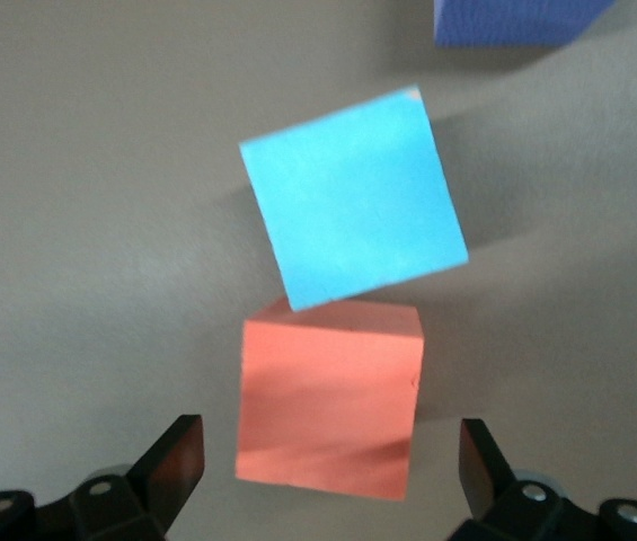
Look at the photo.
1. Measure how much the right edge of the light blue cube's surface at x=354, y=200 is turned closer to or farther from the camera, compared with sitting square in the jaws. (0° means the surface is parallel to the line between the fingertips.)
Closer by 4°.
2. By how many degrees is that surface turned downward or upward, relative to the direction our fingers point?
Down by 2°.
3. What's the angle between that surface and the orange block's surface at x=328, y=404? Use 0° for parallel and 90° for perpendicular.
0°.
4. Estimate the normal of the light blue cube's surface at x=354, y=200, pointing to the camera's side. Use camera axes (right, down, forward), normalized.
x=-0.16, y=0.11, z=-0.98
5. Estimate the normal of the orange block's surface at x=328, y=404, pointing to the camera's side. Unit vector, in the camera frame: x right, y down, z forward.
x=-0.16, y=0.11, z=-0.98
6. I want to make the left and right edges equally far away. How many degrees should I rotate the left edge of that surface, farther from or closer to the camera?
Turn it closer to the camera by 8°.
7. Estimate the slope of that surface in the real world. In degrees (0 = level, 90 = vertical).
1°.
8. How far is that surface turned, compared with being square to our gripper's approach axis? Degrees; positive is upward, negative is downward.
-2
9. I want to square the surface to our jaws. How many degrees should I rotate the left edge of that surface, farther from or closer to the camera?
Turn it closer to the camera by 4°.
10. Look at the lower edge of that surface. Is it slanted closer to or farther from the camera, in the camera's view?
Farther.
